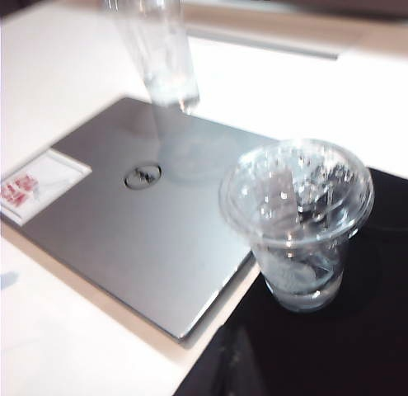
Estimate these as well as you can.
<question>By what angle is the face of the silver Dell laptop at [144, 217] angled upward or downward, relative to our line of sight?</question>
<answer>45 degrees up</answer>
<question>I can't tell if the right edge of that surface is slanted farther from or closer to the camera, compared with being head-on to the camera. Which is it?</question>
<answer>Closer</answer>
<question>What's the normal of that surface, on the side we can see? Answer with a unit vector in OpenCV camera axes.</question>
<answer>[-0.25, -0.69, -0.68]</answer>
